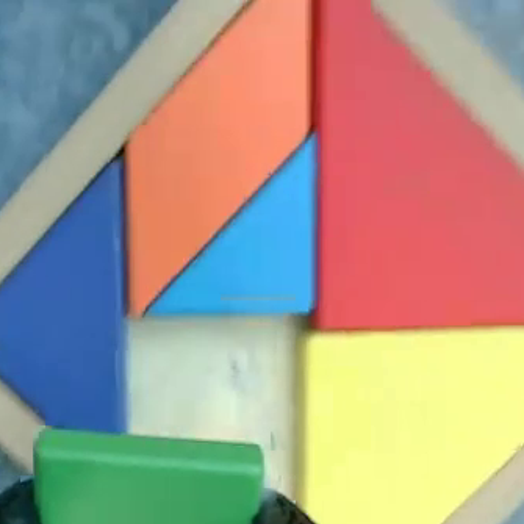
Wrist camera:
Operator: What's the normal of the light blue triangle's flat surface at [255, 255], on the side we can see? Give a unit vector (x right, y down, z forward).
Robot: (0.12, -0.02, -0.99)
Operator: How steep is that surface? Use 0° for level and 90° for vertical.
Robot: 0 degrees
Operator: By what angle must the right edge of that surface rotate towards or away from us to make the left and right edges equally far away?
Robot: Turn it 6 degrees towards us
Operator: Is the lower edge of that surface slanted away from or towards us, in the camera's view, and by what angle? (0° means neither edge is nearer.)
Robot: 2 degrees towards us
